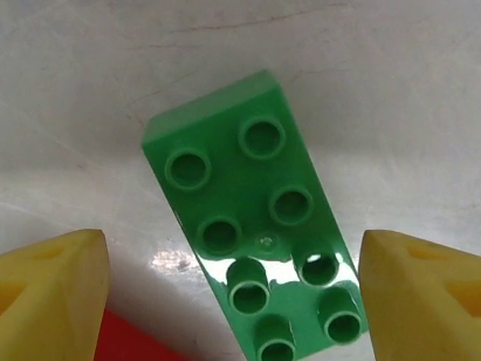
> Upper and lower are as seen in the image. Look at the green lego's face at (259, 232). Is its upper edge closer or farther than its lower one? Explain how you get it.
Normal (right, down, forward): [0.07, 0.41, -0.91]
Result: closer
